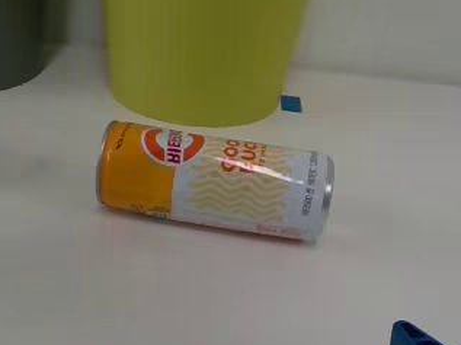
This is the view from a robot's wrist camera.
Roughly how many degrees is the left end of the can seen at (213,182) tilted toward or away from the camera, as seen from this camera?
away by 4 deg
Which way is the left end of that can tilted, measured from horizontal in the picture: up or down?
up
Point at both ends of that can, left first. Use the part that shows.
(99,158) and (329,206)
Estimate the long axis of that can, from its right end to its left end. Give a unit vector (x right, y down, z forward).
(-0.98, -0.20, 0.04)
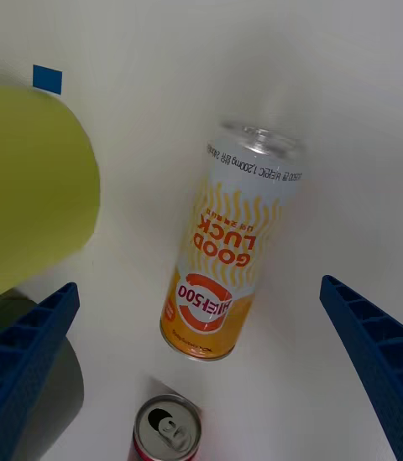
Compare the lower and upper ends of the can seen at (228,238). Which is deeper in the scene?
lower
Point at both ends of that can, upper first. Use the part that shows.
(264,128) and (190,357)
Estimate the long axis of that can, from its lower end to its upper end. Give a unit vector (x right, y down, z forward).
(0.25, -0.86, -0.45)
